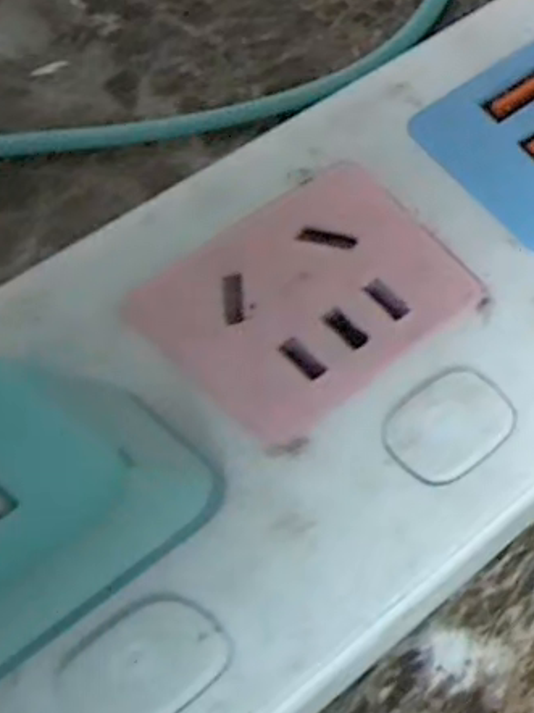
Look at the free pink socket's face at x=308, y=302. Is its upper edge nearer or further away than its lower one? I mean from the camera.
further away
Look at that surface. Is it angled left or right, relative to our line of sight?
left
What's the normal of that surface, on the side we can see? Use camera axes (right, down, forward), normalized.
[-0.22, -0.17, -0.96]
